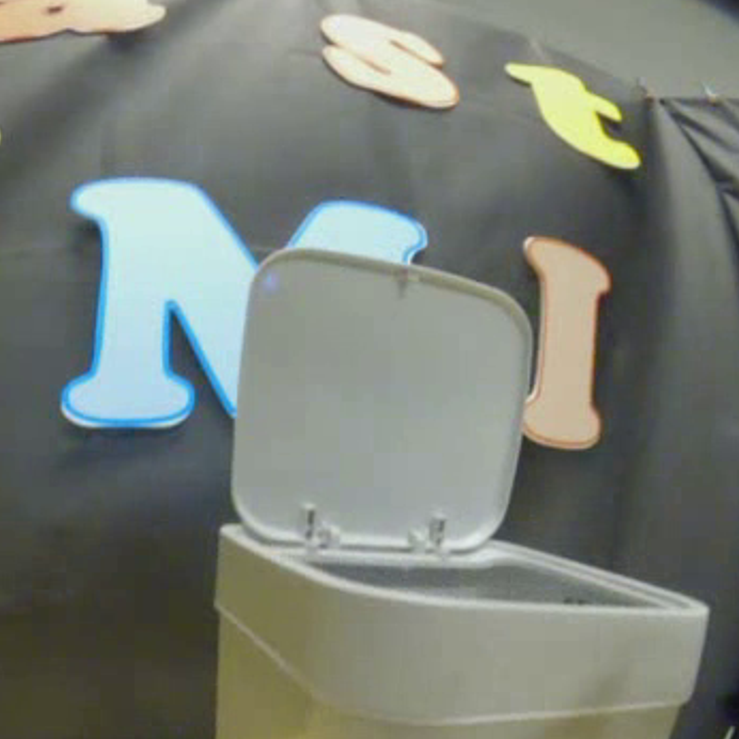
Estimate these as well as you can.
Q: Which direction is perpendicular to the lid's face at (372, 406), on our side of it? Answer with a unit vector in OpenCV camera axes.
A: [0.44, -0.08, -0.90]
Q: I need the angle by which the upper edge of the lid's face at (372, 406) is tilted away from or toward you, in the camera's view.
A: 1 deg away from me
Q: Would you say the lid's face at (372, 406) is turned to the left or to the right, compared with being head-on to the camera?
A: To the right
